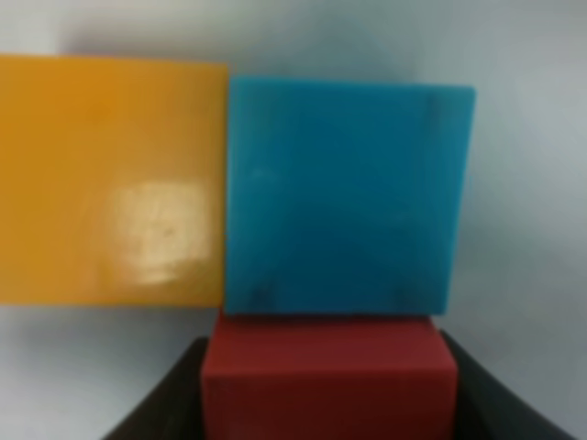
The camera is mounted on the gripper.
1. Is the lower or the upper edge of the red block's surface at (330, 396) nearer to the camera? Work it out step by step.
Normal (right, down, forward): [0.04, 0.27, -0.96]
Result: the upper edge
